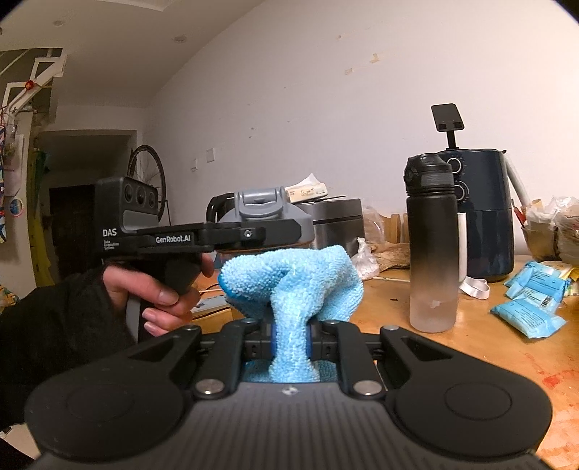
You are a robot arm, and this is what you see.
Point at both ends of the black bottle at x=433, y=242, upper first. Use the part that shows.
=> x=424, y=153 and x=430, y=332
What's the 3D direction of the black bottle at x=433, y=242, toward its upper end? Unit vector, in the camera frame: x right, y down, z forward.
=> [-0.11, -0.99, -0.09]
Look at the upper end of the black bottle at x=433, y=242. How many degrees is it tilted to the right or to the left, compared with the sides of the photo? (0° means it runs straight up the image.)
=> Left by 2°
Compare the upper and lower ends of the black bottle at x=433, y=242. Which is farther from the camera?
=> Lower
